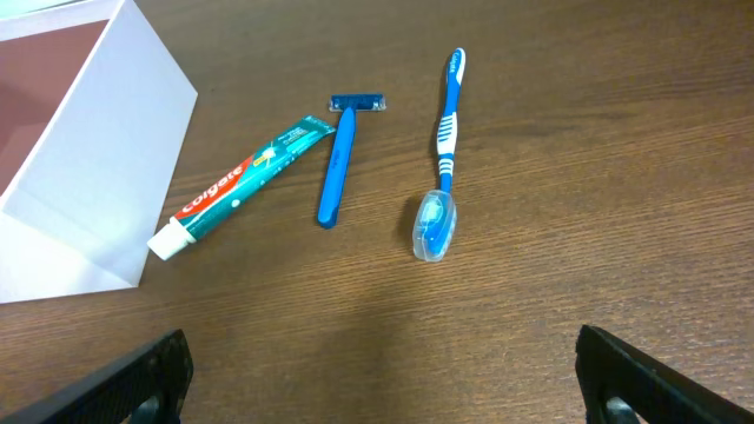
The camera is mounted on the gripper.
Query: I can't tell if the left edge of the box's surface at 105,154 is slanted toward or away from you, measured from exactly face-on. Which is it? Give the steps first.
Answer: Normal (right, down, forward): [0.99, -0.11, -0.10]
Result: Toward.
